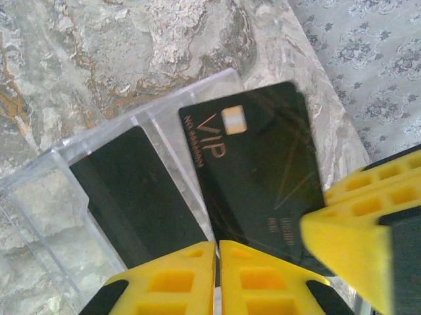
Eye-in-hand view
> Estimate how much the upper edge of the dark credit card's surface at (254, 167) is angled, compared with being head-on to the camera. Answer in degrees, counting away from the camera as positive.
-22
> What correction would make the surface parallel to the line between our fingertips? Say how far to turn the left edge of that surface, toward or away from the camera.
turn it 22° toward the camera
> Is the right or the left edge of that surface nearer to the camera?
the right edge
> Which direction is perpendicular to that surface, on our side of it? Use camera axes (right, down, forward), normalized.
(-0.40, 0.33, -0.86)
